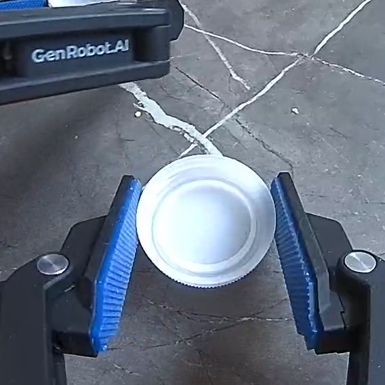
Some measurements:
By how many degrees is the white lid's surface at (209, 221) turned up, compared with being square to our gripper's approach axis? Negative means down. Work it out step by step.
Normal (right, down, forward): x=-0.14, y=-0.24, z=-0.96
Fingers: x=0.03, y=-0.51, z=0.86
Result: 45

